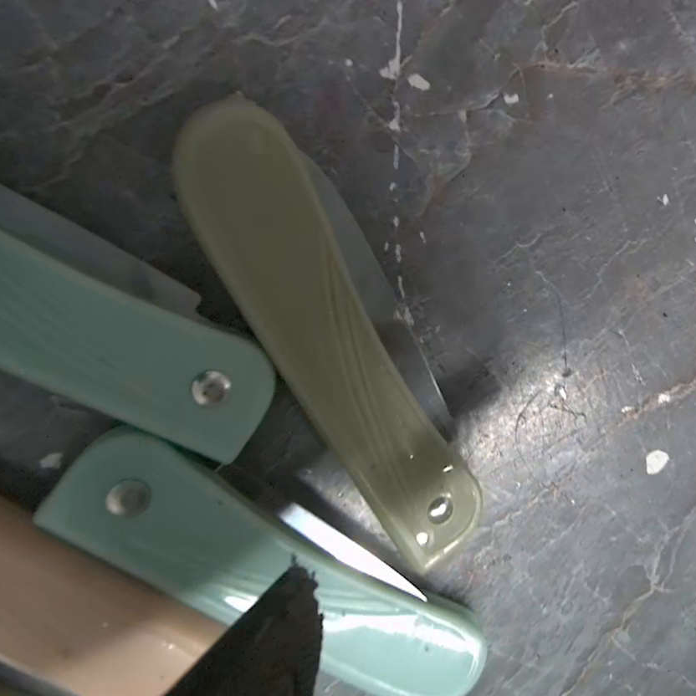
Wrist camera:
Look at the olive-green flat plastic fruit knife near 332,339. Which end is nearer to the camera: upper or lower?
the upper end
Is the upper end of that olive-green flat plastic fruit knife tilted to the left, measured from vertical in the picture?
yes
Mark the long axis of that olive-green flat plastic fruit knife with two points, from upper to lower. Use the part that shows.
208,106 and 448,555
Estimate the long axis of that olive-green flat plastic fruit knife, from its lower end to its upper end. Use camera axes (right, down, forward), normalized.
x=-0.47, y=-0.85, z=-0.24
